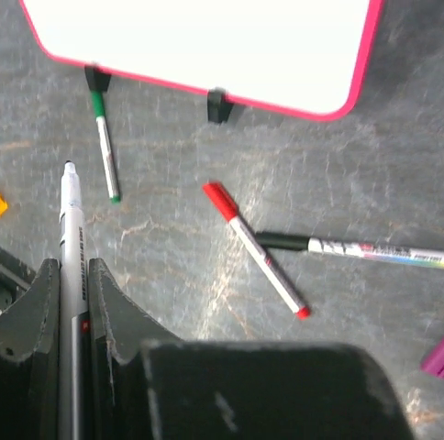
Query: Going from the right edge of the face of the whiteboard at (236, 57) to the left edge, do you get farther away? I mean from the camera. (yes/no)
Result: yes
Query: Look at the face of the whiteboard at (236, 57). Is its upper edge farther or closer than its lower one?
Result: closer
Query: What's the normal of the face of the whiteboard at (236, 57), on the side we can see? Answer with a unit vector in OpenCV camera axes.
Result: [-0.52, 0.70, -0.49]
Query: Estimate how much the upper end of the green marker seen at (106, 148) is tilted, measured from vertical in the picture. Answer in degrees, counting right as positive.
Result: -10
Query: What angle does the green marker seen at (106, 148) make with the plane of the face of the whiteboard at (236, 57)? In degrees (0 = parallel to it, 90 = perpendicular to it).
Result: 36°
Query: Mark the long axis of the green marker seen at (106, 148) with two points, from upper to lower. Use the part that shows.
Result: (95, 90) and (115, 203)
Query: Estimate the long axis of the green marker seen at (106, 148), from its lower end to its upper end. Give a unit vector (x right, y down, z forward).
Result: [-0.18, -0.98, 0.01]
